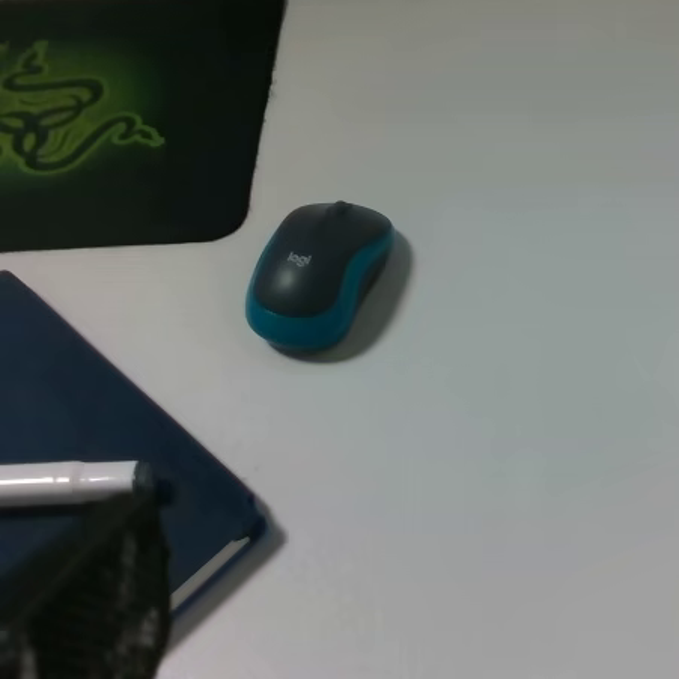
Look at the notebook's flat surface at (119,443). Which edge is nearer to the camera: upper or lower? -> The lower edge.
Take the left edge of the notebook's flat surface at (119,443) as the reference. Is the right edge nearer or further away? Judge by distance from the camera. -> Nearer.
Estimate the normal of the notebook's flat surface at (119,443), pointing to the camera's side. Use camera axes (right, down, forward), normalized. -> x=-0.16, y=-0.62, z=-0.77
